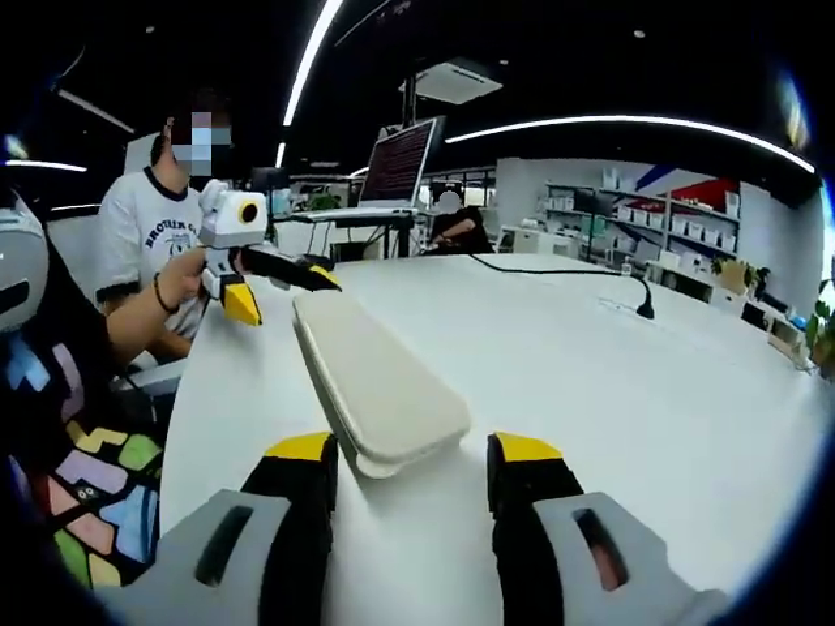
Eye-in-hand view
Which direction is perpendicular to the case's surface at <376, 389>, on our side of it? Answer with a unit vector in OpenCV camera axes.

(0.00, -0.93, -0.36)

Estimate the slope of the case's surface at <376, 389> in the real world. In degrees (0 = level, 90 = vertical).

3°

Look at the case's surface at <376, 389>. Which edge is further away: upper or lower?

the upper edge

